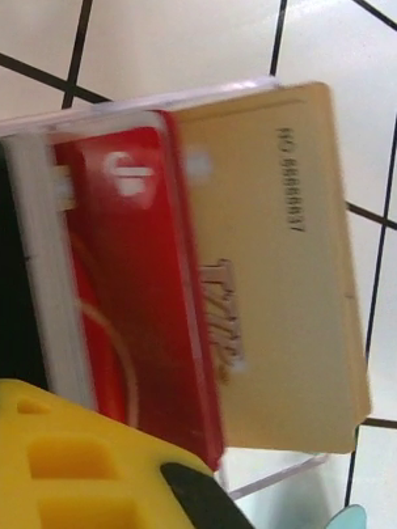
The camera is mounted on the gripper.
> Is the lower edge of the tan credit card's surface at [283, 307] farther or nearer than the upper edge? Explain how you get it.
Normal (right, down, forward): [-0.05, 0.23, -0.97]
Result: farther
